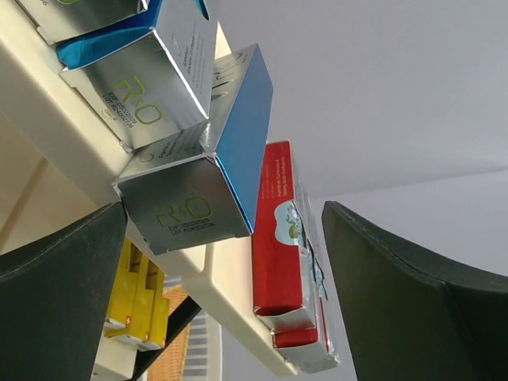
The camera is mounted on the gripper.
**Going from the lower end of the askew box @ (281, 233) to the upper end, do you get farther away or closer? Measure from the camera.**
Farther away

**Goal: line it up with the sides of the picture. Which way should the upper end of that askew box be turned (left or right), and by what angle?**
Turn it 2° right

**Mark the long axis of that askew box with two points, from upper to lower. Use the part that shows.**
(277, 142) and (284, 331)

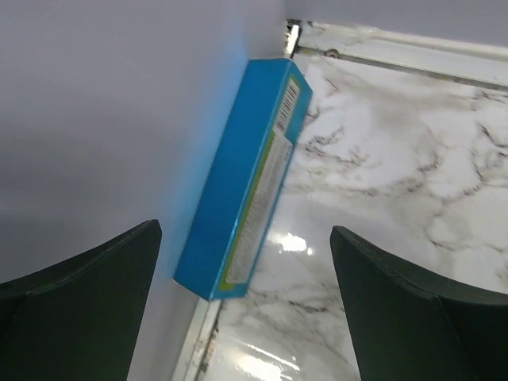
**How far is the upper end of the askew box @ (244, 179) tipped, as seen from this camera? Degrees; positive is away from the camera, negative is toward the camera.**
6

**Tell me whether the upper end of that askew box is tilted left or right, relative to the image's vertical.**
Right

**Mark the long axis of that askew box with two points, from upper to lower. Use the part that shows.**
(288, 59) and (202, 297)

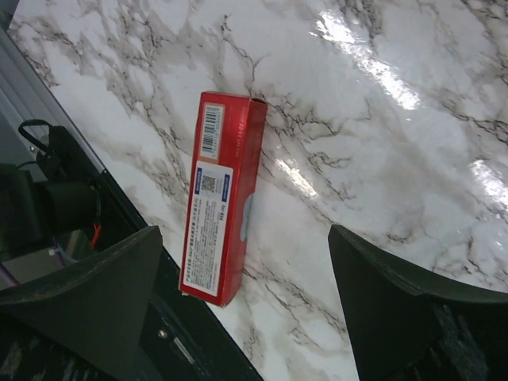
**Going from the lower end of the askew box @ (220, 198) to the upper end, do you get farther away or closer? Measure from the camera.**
Closer

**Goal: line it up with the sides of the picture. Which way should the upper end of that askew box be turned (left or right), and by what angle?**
Turn it 7° left

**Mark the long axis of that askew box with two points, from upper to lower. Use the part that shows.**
(234, 95) and (207, 303)

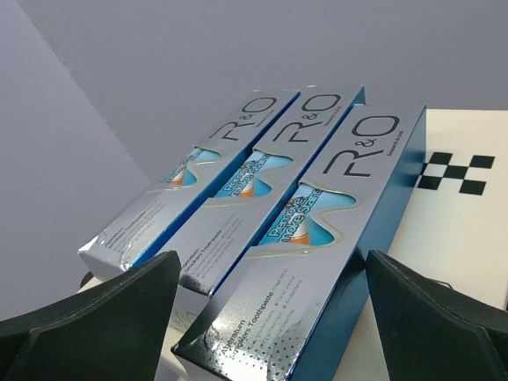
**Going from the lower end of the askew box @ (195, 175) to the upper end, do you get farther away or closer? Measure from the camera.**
Farther away

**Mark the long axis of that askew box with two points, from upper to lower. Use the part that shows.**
(287, 80) and (98, 277)

